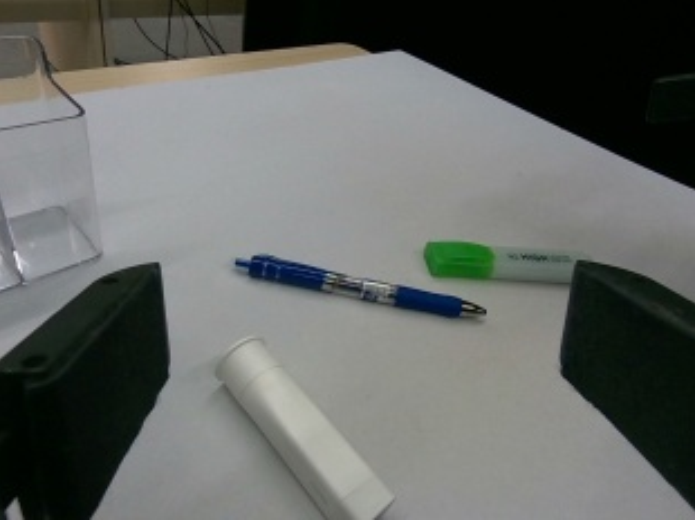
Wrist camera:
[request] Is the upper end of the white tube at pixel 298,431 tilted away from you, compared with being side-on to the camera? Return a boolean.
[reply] True
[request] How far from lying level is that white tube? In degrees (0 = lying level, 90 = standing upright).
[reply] 1°.
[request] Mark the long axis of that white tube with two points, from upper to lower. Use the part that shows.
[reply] 226,351 and 376,518
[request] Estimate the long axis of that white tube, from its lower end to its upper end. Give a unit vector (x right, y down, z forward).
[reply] (-0.70, -0.57, 0.42)
